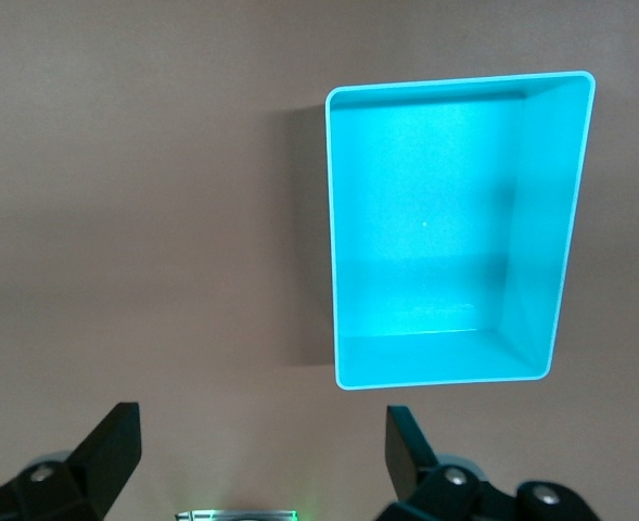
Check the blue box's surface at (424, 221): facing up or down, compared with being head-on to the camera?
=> Down
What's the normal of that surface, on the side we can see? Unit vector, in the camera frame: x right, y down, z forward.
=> [0.04, 0.31, -0.95]
